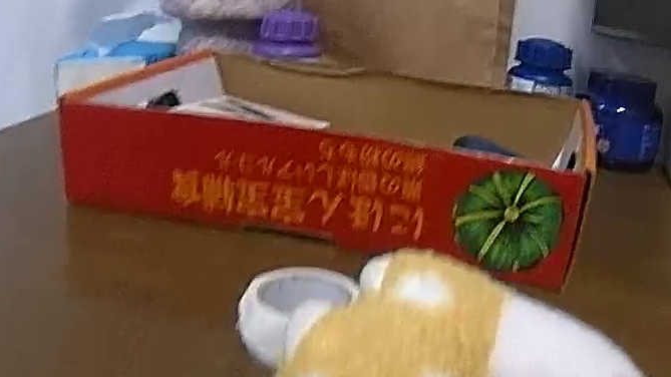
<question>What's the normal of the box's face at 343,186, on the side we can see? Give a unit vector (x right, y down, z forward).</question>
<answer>x=-0.30, y=0.33, z=-0.89</answer>
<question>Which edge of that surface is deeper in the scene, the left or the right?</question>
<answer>the left edge</answer>
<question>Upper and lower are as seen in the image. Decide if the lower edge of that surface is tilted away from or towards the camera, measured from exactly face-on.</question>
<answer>away from the camera</answer>
